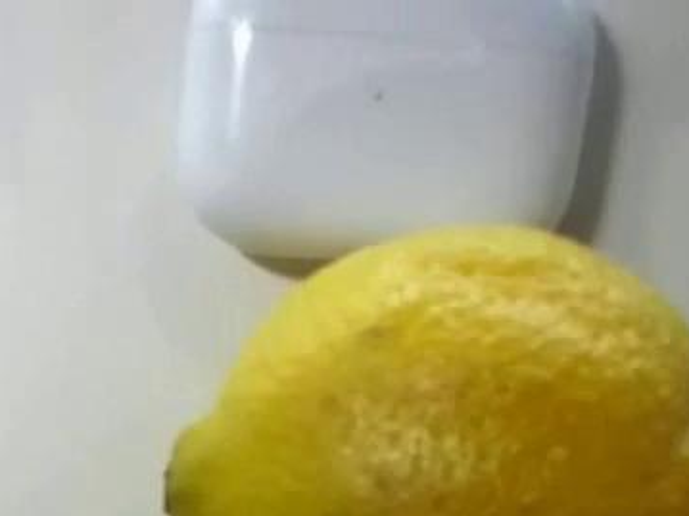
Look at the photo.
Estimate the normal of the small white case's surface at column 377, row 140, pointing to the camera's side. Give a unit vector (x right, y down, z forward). x=-0.02, y=-0.08, z=-1.00
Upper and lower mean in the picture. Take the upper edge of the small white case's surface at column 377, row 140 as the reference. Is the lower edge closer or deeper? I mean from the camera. closer
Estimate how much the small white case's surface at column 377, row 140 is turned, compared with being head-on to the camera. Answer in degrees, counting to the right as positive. 0
